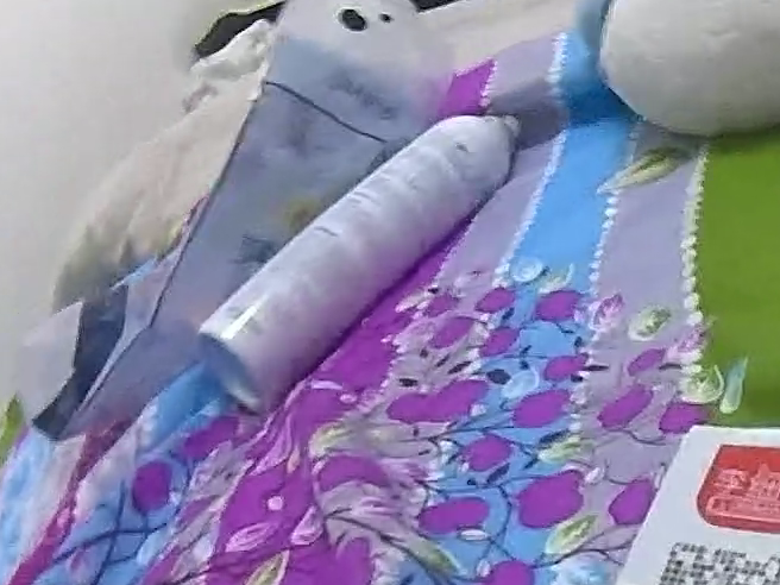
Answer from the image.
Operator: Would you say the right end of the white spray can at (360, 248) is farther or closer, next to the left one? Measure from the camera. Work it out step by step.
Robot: Ends: right (510, 122); left (223, 387)
Axis, left to right (right, down, forward): (0.65, -0.61, 0.46)
Result: Farther
